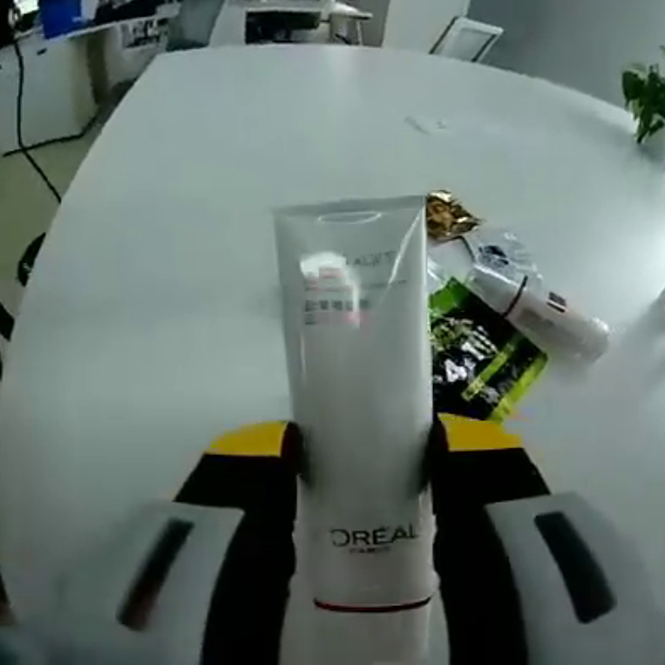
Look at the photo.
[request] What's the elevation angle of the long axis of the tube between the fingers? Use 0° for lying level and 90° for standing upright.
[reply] 34 degrees
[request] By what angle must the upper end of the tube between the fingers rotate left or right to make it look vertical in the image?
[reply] turn it right by 1 degree
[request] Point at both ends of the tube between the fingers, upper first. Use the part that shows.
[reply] (x=355, y=198) and (x=362, y=616)
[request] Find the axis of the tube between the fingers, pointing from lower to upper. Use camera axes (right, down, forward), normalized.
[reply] [-0.01, -1.00, -0.02]
